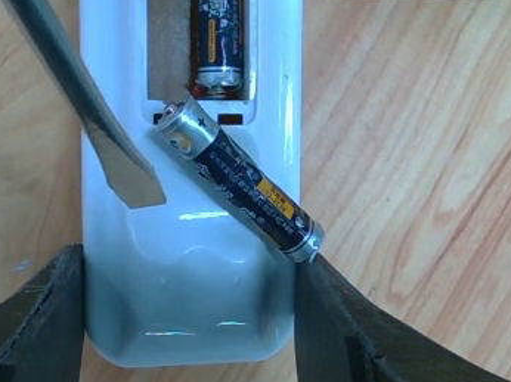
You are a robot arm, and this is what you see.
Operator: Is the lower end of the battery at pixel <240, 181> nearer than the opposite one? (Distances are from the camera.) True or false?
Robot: false
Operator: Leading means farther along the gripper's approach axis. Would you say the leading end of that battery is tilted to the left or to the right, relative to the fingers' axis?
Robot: to the left
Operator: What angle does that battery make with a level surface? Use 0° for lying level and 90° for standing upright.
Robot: 4°
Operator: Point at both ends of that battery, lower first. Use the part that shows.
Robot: <314, 256> and <166, 106>
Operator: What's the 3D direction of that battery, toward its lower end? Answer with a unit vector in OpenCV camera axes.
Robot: x=0.67, y=0.68, z=0.30
